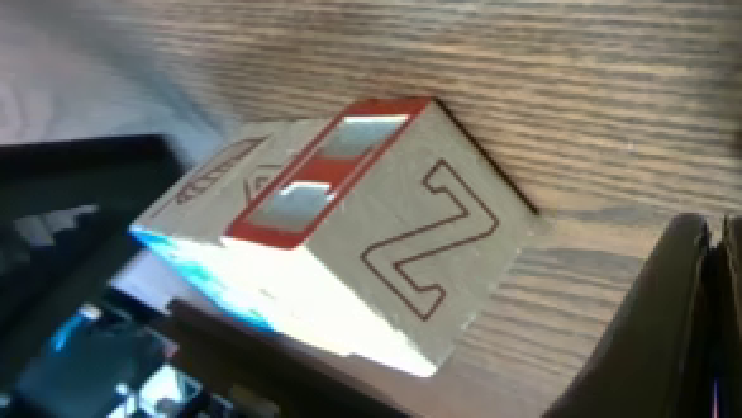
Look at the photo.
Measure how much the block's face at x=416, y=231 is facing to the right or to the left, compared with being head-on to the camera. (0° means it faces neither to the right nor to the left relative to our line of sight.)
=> 29 deg right
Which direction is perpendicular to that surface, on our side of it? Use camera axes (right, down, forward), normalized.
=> x=0.44, y=0.03, z=-0.90
